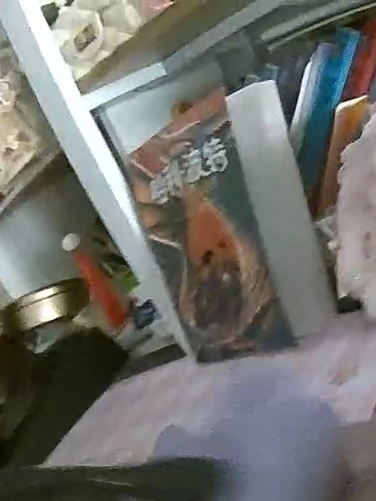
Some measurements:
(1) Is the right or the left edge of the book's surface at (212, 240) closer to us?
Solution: right
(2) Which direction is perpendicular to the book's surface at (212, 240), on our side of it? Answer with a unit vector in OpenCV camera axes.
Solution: [-0.79, 0.31, -0.53]
